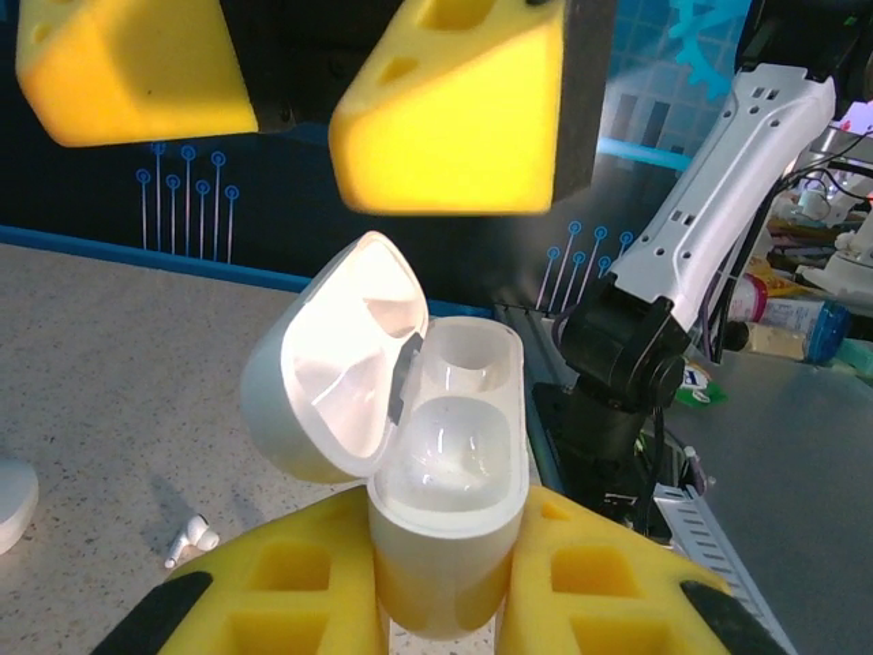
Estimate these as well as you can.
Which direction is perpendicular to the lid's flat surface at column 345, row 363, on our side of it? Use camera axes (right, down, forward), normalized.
[0.82, -0.47, -0.33]

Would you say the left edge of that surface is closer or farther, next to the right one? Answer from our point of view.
Closer.

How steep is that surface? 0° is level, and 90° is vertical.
45°.

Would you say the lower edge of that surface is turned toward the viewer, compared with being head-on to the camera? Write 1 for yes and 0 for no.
1

